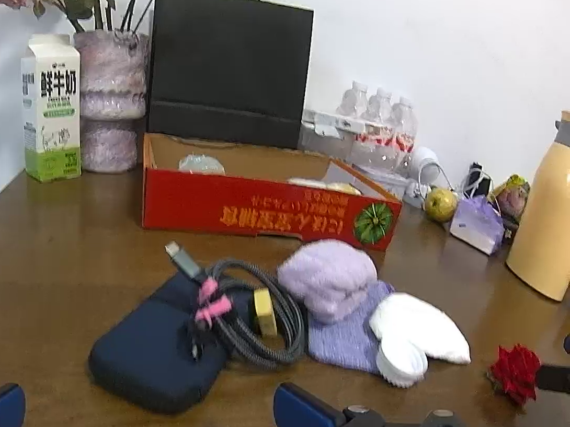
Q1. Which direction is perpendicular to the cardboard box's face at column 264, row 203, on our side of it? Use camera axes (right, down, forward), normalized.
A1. (0.30, 0.41, -0.86)

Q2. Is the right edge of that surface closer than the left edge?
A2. No.

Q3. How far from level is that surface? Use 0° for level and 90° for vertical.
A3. 87°.

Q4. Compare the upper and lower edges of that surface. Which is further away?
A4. The lower edge.

